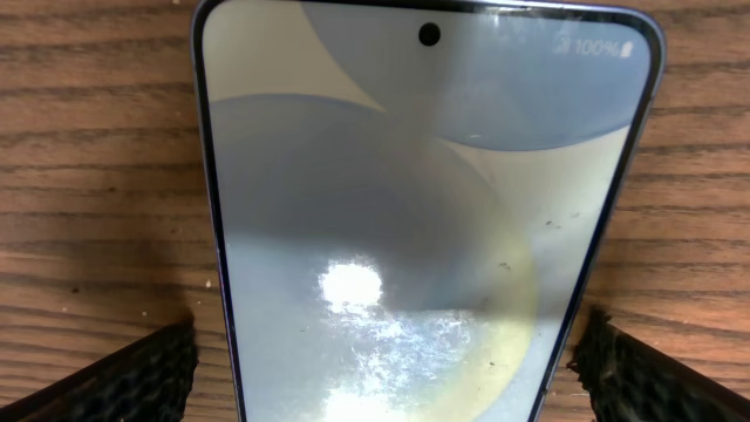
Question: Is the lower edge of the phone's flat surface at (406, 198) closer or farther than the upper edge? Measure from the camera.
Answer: farther

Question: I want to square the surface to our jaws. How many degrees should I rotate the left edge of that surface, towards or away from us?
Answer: turn it towards us by 2 degrees

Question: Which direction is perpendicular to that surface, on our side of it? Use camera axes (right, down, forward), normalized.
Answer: (-0.04, 0.43, -0.90)

